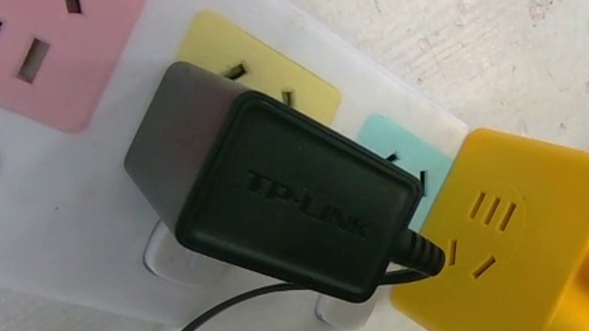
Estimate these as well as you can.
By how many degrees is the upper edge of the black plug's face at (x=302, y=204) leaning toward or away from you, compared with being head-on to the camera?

Toward by 13 degrees.

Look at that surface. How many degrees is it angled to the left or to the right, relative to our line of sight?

Right by 14 degrees.

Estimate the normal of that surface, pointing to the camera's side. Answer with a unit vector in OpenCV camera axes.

x=0.23, y=0.16, z=-0.96

